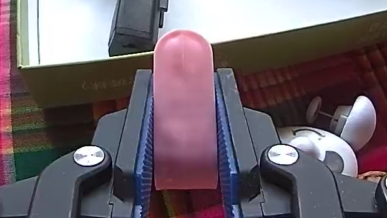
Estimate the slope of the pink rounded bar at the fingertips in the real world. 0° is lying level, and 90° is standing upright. 10 deg
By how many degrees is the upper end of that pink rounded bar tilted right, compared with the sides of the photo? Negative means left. -1
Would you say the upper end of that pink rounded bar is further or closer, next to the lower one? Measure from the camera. Further
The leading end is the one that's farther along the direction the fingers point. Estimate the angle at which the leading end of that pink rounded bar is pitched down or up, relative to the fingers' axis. Up by 44 deg
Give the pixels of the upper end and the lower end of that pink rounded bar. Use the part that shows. (184, 30) and (186, 189)
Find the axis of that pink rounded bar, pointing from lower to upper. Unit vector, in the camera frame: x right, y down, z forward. x=-0.02, y=-0.98, z=0.21
